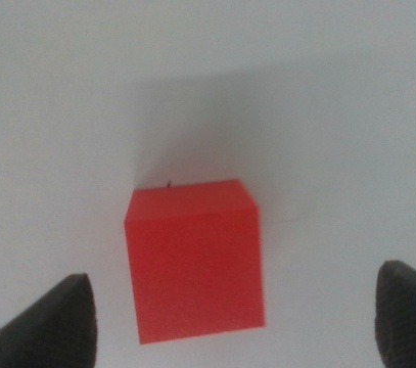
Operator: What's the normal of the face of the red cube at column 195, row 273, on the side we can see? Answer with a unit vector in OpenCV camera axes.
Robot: (0.15, 0.11, -0.98)
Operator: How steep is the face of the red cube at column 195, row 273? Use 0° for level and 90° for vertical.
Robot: 4°
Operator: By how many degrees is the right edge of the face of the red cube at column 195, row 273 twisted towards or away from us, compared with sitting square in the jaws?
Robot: away by 11°
